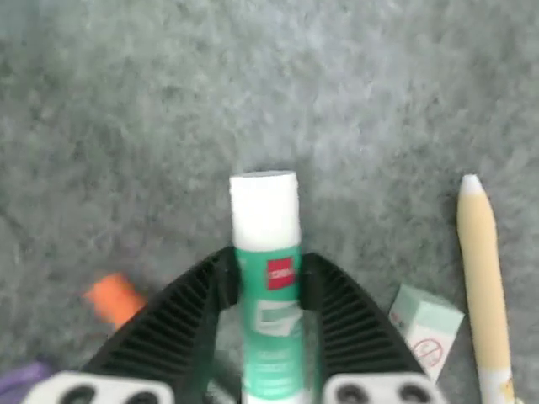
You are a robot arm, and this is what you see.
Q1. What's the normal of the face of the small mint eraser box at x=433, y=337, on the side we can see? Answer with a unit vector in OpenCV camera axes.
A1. x=0.04, y=0.11, z=-0.99

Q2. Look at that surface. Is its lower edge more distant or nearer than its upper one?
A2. More distant.

